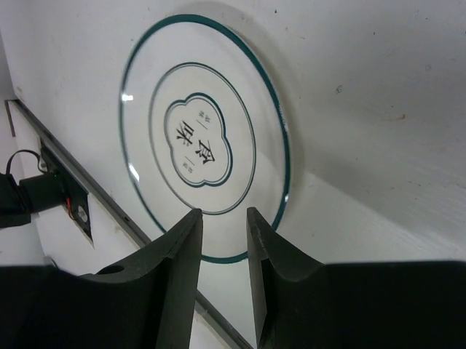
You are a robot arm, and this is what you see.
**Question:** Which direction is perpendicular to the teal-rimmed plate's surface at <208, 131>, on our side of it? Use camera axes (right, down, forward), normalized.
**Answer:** x=-0.68, y=0.28, z=-0.68

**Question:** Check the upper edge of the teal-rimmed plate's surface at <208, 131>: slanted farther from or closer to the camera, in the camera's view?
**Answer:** Closer.

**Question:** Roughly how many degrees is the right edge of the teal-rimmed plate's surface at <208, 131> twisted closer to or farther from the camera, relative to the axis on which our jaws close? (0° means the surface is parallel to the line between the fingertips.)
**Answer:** 42° closer.

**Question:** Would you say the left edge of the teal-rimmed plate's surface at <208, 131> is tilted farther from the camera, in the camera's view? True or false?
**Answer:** True.

